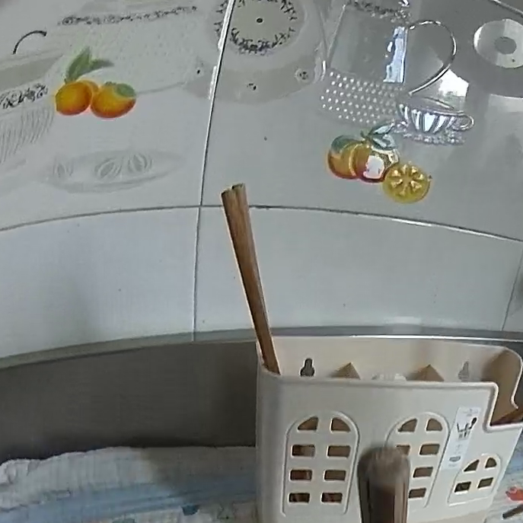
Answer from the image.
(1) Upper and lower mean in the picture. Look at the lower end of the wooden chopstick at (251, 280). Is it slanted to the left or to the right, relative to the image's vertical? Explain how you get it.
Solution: Ends: lower (274, 375); upper (232, 185)
Result: Right
